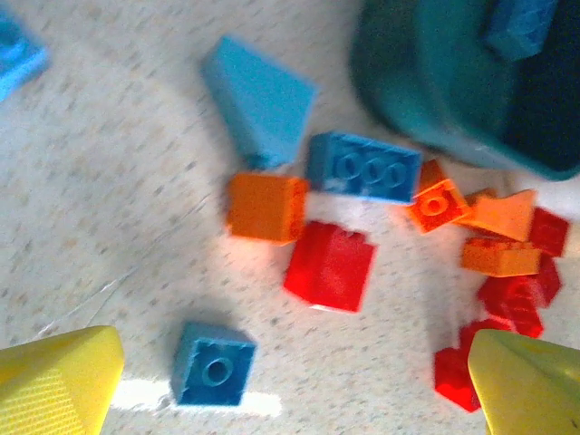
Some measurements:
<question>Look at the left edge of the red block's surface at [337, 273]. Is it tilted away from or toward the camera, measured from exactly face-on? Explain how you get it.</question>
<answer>Normal (right, down, forward): [0.45, 0.09, -0.89]
Result: toward the camera</answer>
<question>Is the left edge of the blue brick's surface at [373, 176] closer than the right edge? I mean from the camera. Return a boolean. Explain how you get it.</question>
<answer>Normal (right, down, forward): [0.43, 0.08, -0.90]
Result: true</answer>
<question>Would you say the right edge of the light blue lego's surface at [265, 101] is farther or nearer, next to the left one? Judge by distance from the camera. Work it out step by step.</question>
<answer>Normal (right, down, forward): [0.44, 0.12, -0.89]
Result: farther</answer>
